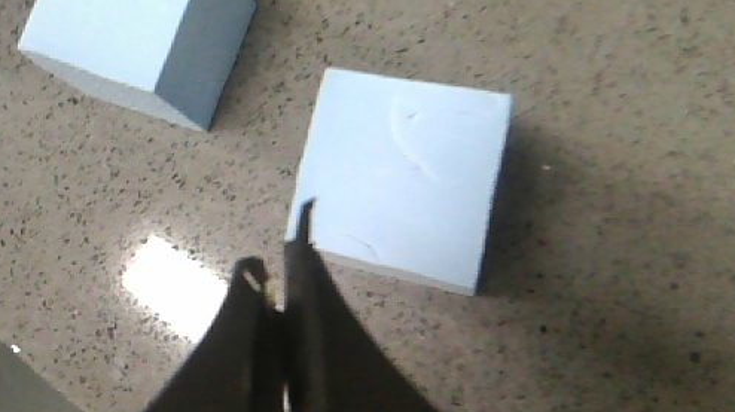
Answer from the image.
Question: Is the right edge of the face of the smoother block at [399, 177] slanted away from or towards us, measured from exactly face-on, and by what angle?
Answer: Towards by 6 degrees.

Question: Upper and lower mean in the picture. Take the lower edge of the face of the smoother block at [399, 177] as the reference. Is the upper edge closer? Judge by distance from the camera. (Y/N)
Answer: N

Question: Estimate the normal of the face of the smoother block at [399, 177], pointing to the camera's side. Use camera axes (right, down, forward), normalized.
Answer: x=-0.15, y=-0.15, z=-0.98

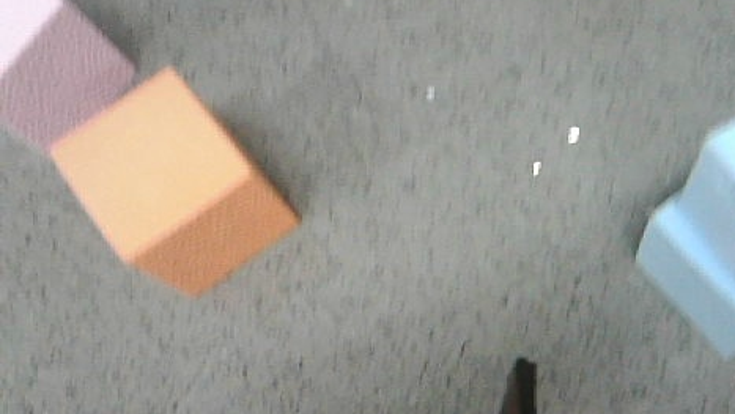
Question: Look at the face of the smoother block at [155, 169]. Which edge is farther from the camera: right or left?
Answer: Left.

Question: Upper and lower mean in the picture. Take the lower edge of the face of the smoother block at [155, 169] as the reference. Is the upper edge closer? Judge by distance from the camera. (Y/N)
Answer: N

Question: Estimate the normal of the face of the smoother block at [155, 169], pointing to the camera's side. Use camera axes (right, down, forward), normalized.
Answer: x=-0.21, y=-0.36, z=-0.91

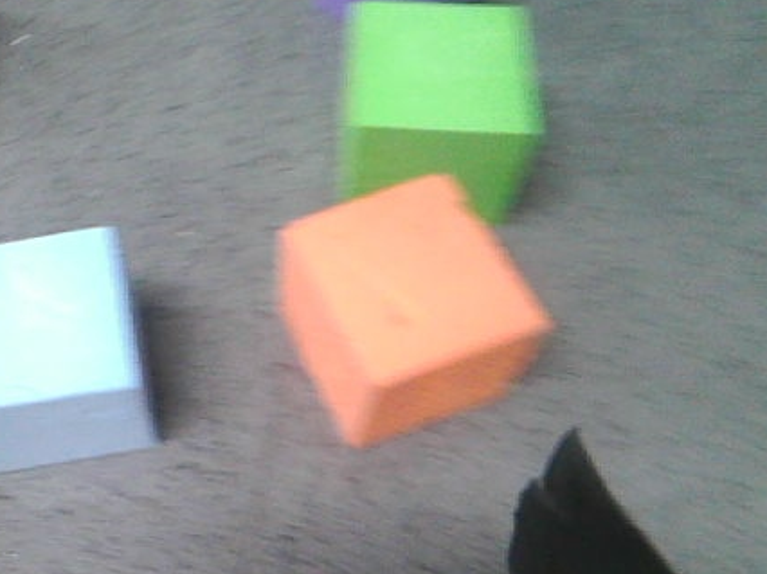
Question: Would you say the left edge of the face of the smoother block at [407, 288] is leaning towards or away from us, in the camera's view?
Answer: Towards.

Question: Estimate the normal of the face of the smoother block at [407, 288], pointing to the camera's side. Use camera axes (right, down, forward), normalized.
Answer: x=0.14, y=-0.48, z=-0.87

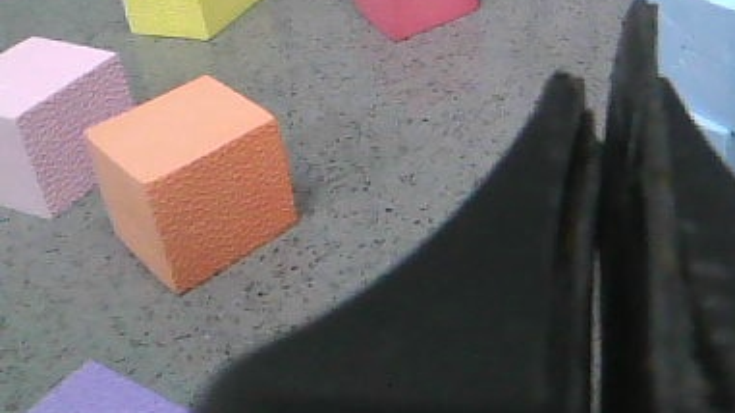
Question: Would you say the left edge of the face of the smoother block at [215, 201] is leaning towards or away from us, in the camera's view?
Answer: Towards.

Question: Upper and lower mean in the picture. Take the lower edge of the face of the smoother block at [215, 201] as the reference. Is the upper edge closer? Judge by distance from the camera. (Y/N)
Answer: Y

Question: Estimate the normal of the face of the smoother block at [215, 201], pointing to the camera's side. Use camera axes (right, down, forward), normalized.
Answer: x=0.59, y=0.39, z=-0.70

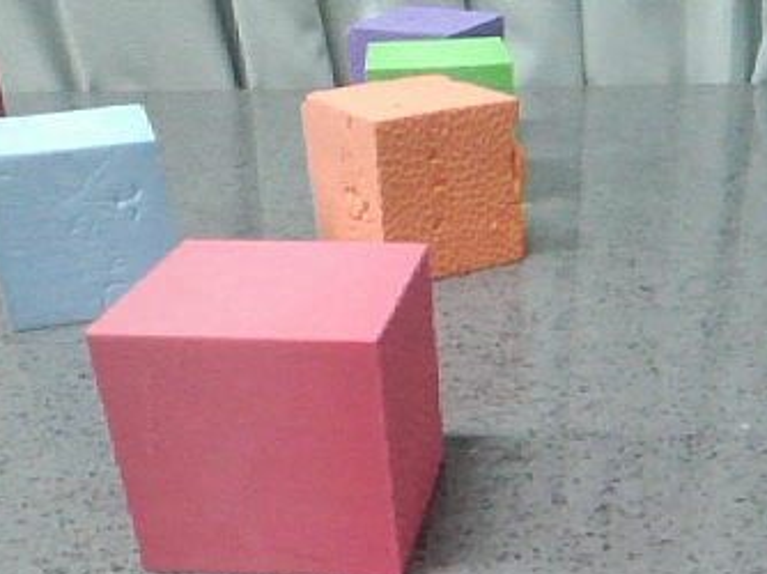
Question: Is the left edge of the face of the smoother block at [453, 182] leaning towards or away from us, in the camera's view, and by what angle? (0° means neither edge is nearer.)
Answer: Towards by 27 degrees.

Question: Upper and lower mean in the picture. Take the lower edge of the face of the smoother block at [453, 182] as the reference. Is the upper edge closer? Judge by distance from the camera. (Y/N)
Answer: Y

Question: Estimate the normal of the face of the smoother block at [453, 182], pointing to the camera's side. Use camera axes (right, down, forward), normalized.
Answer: x=0.40, y=0.30, z=-0.87

